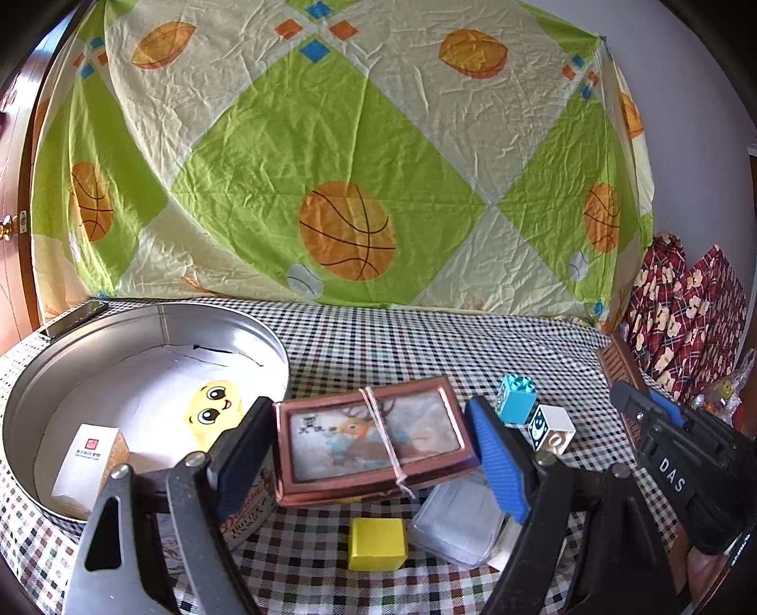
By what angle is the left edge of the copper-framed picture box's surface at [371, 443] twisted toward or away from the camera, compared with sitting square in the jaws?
Toward by 1 degree.
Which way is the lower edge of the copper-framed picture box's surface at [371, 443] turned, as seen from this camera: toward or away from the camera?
Toward.
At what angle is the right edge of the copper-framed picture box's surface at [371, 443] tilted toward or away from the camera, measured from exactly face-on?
Away by 2 degrees.
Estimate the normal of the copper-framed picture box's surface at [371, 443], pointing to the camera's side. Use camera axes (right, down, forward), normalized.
(0.05, -0.74, -0.67)
